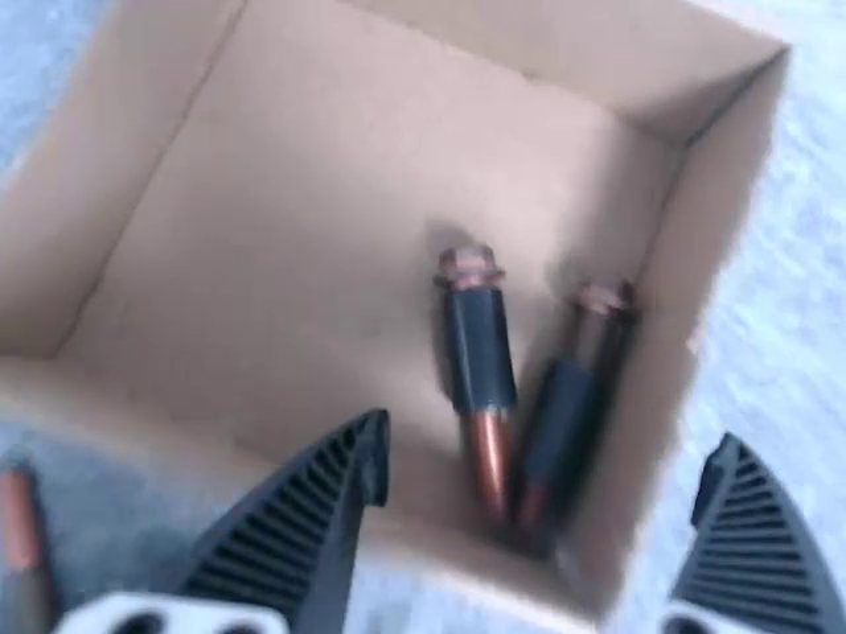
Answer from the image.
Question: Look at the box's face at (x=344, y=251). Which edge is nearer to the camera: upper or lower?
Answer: the lower edge

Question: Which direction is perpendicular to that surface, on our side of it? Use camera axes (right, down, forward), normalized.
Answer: (0.03, -0.18, -0.98)

